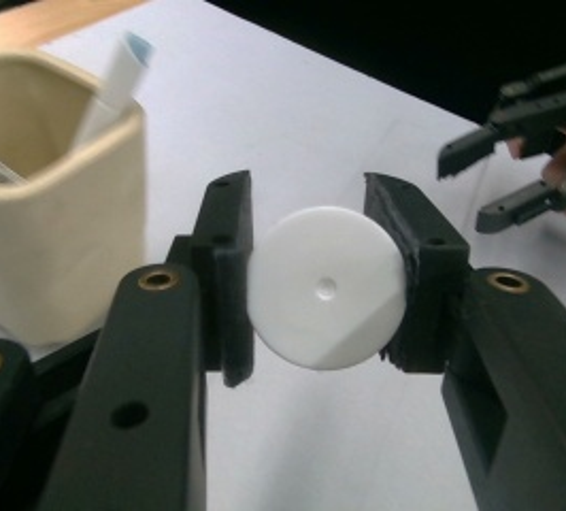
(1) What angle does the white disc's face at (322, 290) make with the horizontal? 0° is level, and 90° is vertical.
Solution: 41°
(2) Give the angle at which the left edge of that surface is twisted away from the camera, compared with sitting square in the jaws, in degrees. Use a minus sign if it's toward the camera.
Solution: 1
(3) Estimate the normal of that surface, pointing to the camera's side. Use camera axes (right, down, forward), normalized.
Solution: (0.00, -0.03, -1.00)
